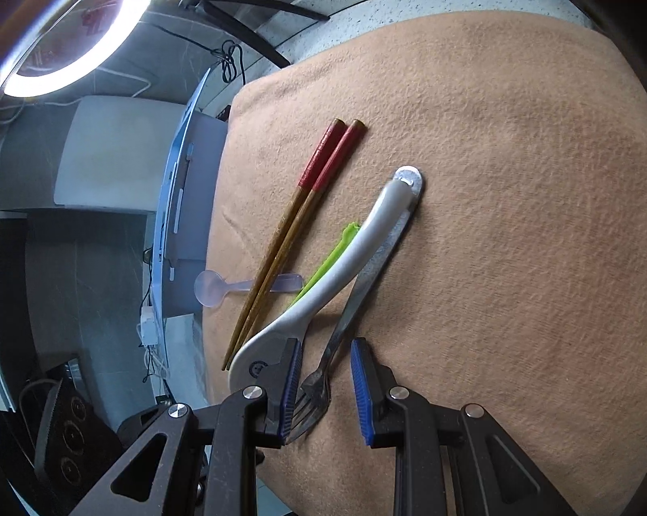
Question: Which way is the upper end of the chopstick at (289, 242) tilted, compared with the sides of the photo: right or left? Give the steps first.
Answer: Ends: upper (361, 121); lower (227, 368)
Result: right

